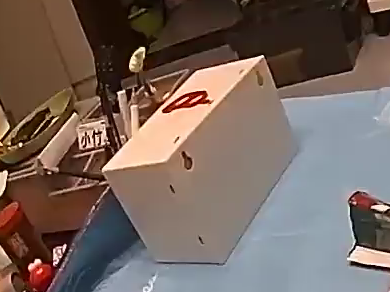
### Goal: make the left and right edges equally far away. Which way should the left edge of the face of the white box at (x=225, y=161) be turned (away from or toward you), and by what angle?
Turn it 49 deg away from me

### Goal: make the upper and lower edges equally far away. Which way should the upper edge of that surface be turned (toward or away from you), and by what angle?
Turn it 6 deg toward me

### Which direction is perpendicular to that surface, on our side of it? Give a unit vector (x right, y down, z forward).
(0.72, -0.08, -0.69)

